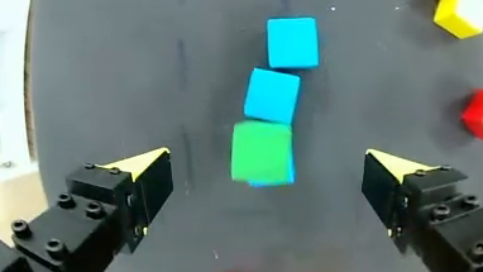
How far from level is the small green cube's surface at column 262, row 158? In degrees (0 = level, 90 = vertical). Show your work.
Normal (right, down, forward): [-0.19, 0.15, -0.97]
Up: [-0.20, 0.20, -0.96]
Result: 3°.
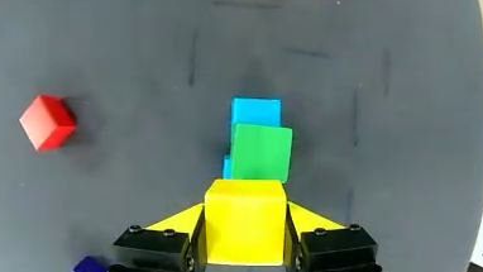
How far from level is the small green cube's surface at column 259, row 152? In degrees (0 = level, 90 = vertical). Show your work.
Normal (right, down, forward): [0.05, 0.08, -1.00]
Up: [0.06, 0.04, -1.00]
Result: 2°.
